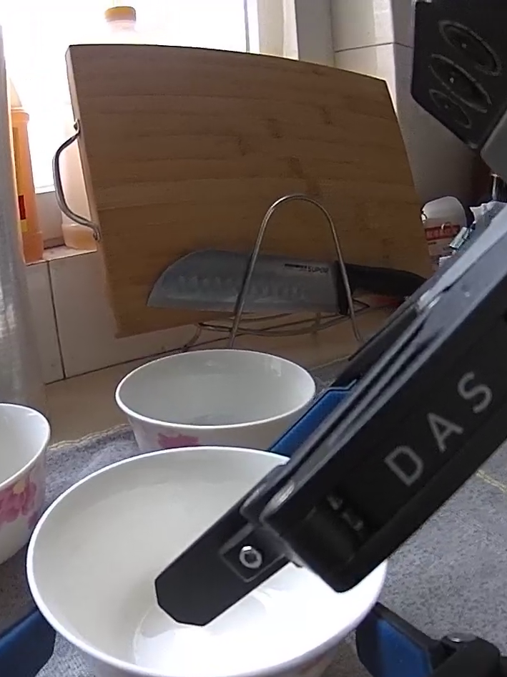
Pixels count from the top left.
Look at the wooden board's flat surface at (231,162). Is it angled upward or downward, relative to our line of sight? up
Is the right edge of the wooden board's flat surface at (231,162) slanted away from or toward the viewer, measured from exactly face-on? away
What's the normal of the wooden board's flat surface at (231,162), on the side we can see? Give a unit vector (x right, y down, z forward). x=0.53, y=-0.08, z=-0.84
